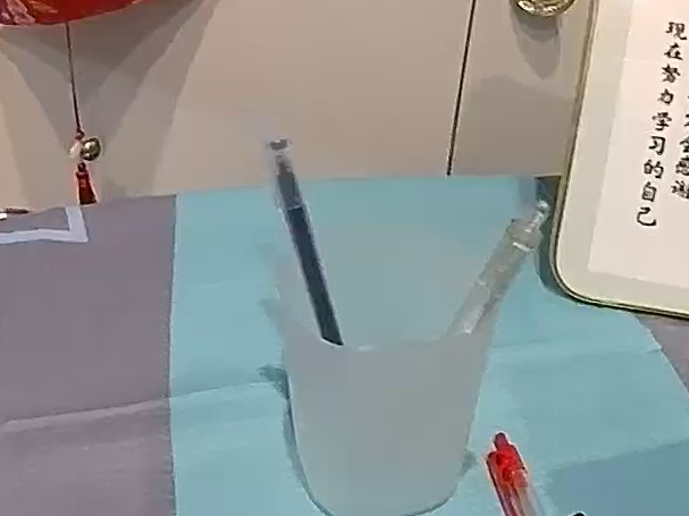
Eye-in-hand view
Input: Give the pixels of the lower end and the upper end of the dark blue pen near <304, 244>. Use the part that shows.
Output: <335, 348> and <275, 139>
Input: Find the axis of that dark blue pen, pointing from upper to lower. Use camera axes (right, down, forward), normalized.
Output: [0.27, 0.94, 0.20]
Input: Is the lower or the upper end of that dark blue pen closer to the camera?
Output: upper
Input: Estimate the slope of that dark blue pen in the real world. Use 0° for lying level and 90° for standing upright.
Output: 62 deg
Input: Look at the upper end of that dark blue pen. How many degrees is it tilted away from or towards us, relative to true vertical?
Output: 24 deg away
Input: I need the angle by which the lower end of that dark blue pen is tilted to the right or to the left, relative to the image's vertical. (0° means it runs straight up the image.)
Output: 16 deg right
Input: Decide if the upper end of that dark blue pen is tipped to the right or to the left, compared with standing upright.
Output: left
